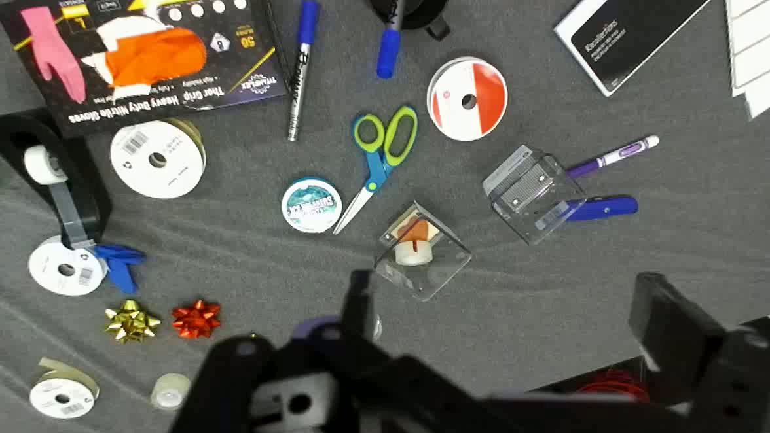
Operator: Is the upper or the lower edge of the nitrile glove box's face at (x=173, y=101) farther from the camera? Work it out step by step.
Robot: Normal (right, down, forward): x=0.12, y=0.49, z=-0.87
Result: The lower edge
